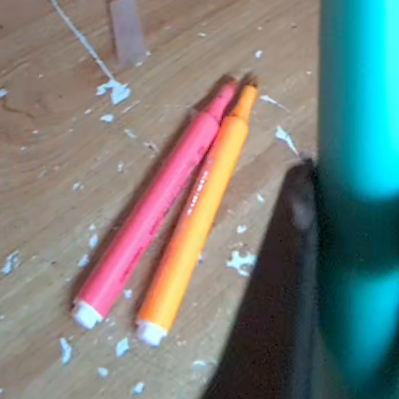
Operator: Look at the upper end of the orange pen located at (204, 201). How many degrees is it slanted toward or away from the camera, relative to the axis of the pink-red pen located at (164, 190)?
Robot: 0 degrees
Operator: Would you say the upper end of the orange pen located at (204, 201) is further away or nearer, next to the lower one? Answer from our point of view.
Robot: further away
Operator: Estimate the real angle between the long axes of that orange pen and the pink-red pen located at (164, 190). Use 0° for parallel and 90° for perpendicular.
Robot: 9 degrees
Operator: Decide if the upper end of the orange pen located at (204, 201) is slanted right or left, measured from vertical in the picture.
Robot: right
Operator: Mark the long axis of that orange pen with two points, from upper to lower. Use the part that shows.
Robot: (254, 83) and (145, 343)
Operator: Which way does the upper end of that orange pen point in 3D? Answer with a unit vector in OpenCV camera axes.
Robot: (0.40, -0.88, 0.24)
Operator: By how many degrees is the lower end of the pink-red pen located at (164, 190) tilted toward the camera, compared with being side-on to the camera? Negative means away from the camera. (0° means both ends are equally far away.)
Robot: 13
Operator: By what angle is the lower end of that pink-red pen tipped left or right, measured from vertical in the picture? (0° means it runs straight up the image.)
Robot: left by 32 degrees
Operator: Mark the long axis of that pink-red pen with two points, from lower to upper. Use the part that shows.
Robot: (79, 324) and (233, 81)
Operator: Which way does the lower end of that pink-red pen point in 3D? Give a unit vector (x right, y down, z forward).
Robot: (-0.54, 0.81, -0.23)
